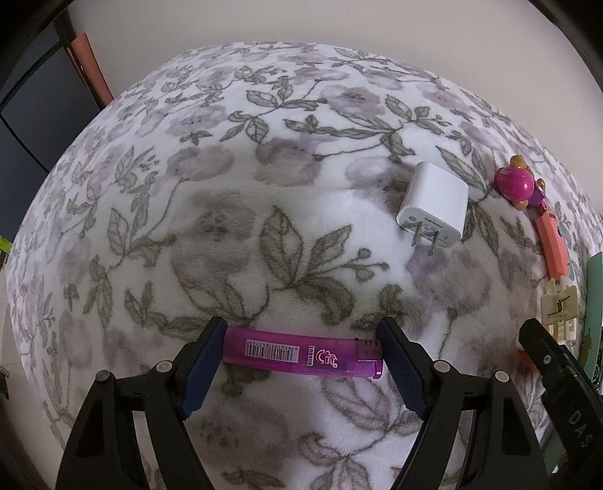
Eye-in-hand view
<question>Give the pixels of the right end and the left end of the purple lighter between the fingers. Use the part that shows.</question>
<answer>column 384, row 361 and column 222, row 342</answer>
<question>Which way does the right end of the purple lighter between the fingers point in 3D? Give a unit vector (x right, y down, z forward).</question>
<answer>(0.99, 0.07, -0.14)</answer>
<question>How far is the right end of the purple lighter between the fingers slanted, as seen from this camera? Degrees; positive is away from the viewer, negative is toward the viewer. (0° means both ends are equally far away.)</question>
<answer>-5</answer>
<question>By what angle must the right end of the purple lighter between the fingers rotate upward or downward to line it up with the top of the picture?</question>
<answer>turn it up by 7 degrees</answer>
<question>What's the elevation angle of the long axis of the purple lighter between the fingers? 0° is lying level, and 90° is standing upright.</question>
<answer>3 degrees</answer>
